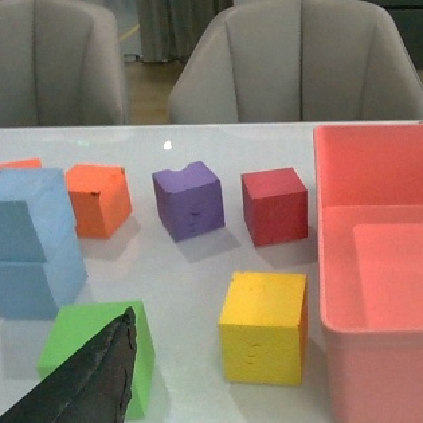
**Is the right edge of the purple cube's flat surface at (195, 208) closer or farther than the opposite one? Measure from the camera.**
Farther.

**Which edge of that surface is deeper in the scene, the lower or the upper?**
Lower.

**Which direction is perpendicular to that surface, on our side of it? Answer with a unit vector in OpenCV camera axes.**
[0.37, 0.49, -0.79]

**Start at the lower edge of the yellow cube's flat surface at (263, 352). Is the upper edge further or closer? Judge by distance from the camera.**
Closer.

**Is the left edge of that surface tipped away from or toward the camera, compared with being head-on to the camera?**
Away.

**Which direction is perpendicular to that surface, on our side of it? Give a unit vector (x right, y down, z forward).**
[-0.20, 0.54, -0.82]

